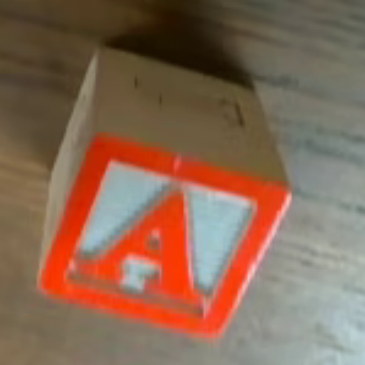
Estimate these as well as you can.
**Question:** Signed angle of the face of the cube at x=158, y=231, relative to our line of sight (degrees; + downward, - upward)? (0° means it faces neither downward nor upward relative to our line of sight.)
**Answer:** 36

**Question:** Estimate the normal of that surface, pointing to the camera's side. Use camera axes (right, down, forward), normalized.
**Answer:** x=0.05, y=0.54, z=-0.84

